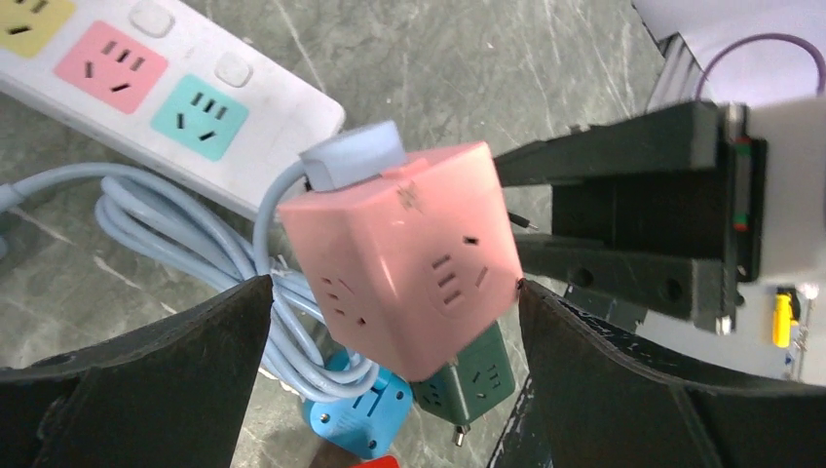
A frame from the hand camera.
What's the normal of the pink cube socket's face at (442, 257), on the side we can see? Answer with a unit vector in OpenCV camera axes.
x=0.61, y=0.04, z=-0.79
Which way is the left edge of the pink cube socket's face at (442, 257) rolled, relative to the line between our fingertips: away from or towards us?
towards
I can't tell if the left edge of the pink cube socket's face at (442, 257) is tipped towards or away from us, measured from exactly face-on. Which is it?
towards
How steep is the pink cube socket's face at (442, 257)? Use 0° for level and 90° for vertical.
10°
